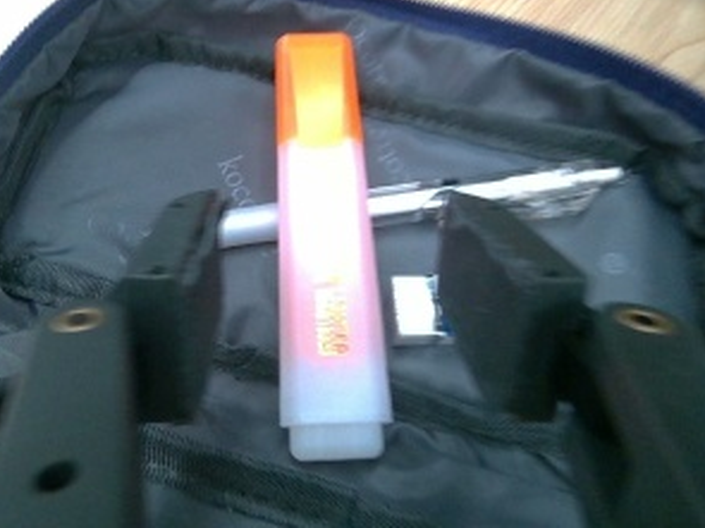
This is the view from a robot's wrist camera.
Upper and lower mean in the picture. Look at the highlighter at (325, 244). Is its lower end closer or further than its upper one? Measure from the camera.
closer

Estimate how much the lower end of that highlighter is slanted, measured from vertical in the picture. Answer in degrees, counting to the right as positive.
3

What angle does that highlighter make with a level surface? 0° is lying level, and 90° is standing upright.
1 degree

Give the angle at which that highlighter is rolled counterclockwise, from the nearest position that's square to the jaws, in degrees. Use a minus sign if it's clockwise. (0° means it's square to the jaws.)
2

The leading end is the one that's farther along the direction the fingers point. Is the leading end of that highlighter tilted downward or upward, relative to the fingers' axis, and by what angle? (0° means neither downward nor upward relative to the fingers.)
up by 46 degrees

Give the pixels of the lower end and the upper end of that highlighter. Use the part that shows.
(336, 458) and (314, 32)

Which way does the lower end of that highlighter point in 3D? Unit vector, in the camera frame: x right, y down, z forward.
[0.06, 0.92, -0.39]

